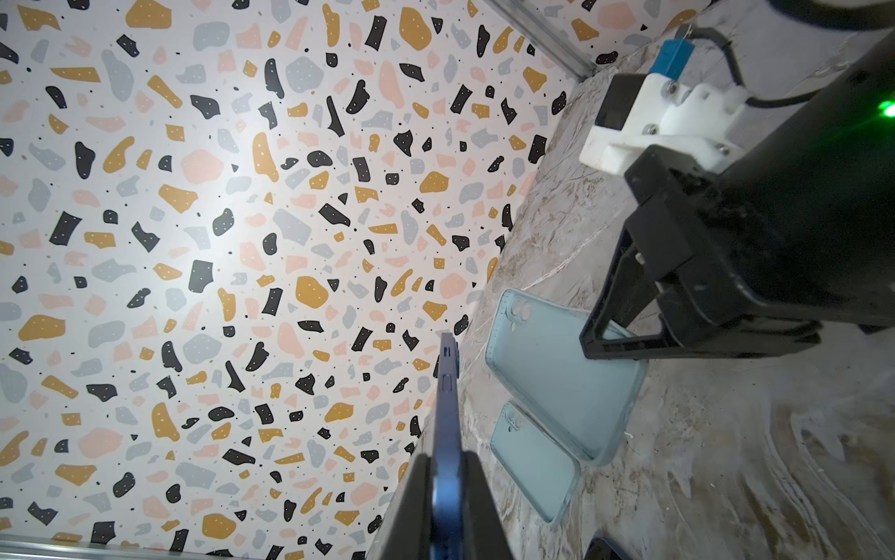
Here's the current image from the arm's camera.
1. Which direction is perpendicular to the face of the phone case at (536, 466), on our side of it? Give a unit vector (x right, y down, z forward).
x=-0.86, y=-0.36, z=-0.35
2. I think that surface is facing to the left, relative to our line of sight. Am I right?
Yes
